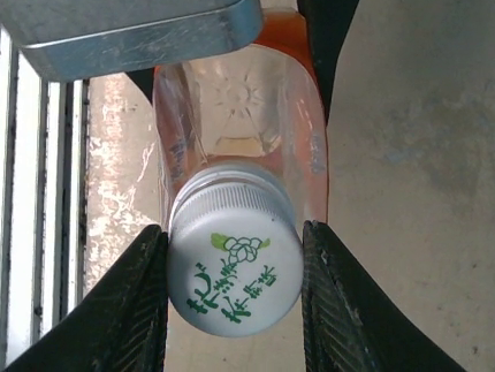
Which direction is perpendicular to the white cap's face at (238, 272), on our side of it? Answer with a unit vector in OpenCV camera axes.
x=0.02, y=0.38, z=-0.93
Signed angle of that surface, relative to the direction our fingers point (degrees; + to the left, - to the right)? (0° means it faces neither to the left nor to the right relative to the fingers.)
0
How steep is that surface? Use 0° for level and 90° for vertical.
17 deg
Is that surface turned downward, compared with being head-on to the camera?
Yes
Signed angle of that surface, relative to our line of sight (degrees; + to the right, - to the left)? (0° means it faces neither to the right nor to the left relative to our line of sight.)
0
